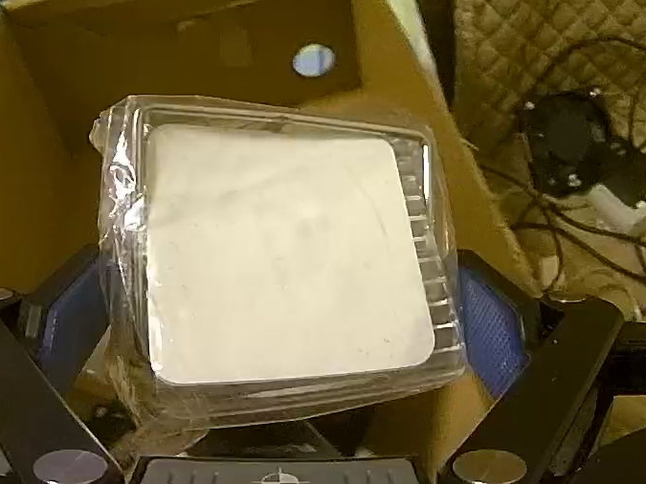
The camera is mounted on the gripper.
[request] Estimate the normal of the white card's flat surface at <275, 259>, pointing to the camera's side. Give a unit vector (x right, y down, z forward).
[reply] x=0.20, y=-0.34, z=-0.92
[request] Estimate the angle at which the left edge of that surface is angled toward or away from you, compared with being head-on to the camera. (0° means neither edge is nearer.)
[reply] 9 degrees toward
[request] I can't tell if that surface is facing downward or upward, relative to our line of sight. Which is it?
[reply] up
